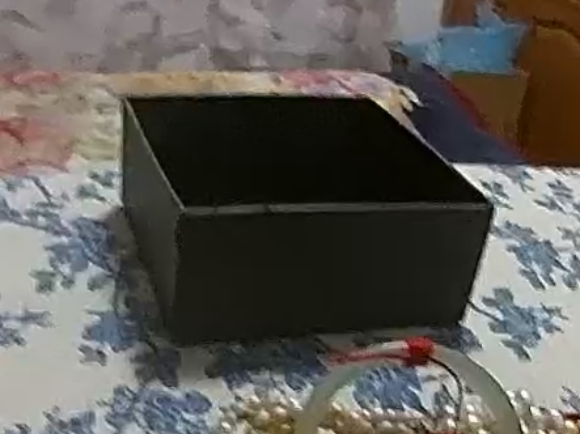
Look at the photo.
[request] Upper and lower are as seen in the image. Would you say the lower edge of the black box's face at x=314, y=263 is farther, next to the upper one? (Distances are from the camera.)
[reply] yes
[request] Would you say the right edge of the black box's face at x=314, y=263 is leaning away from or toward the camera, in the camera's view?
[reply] away
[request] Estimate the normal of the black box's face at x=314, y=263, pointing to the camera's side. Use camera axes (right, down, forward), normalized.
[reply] (0.32, 0.46, -0.83)
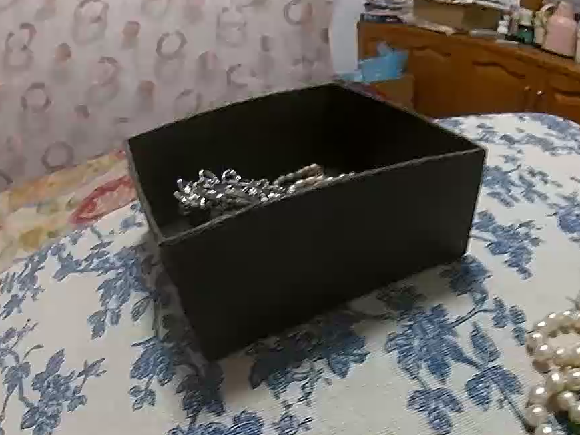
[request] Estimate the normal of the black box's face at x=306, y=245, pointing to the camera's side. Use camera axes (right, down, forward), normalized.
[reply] (0.42, 0.45, -0.79)
